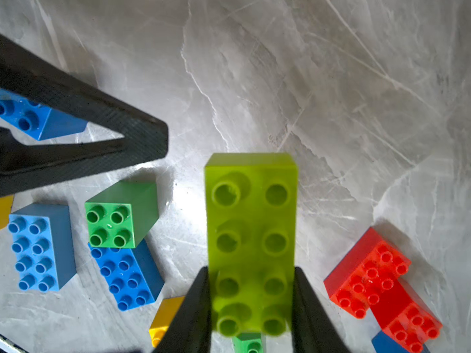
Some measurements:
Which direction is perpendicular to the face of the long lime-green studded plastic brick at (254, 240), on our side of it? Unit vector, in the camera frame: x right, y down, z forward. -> x=-0.07, y=0.29, z=-0.95
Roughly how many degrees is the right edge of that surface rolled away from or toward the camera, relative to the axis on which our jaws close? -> 0°
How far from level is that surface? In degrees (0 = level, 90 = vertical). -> 2°
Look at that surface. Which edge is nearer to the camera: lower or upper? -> The upper edge
